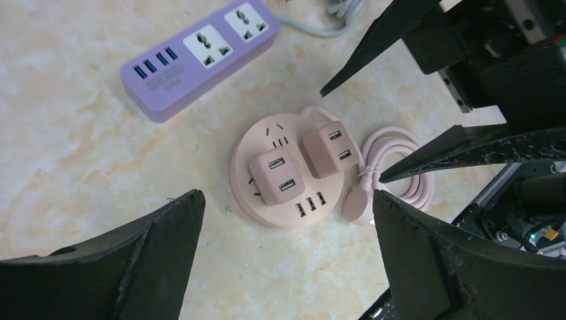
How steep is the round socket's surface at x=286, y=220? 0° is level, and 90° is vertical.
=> 1 degree
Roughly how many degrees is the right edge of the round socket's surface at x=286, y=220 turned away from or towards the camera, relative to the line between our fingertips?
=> 20 degrees away
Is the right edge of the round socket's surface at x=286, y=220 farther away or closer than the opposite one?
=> farther away
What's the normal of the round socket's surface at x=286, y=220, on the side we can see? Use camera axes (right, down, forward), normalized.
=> (0.33, -0.23, -0.92)
